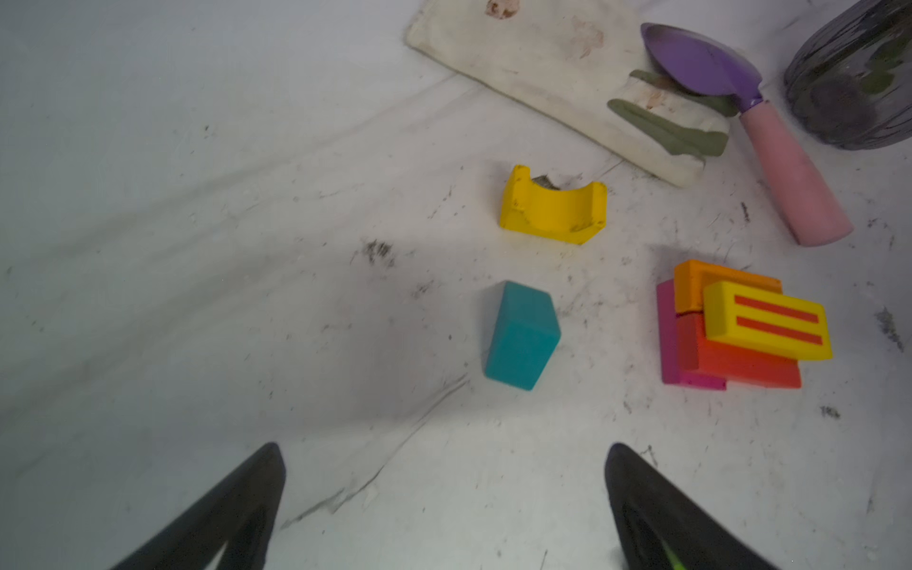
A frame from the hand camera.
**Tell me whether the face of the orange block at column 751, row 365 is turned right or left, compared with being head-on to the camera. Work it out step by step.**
Normal (right, down, forward): [0.12, -0.21, -0.97]
Result: right

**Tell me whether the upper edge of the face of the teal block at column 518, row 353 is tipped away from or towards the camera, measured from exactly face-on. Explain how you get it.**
Normal (right, down, forward): [-0.11, 0.45, -0.89]
Result: towards

